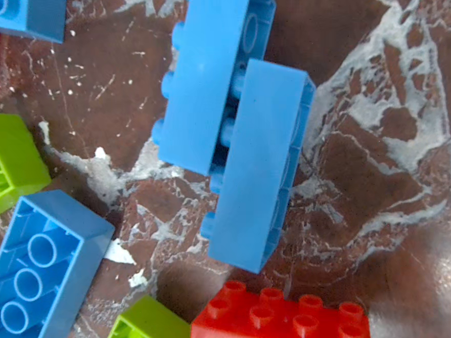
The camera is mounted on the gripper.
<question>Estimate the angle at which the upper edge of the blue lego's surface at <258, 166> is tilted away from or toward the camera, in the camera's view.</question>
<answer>6 degrees toward</answer>
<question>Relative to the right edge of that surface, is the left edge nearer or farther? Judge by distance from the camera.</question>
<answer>Farther</answer>
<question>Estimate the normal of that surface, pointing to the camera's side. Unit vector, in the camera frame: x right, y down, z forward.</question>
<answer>[-0.33, 0.10, -0.94]</answer>
